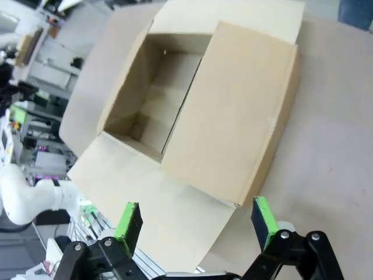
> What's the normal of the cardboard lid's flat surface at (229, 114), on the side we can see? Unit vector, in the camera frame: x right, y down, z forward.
x=-0.22, y=-0.07, z=-0.97
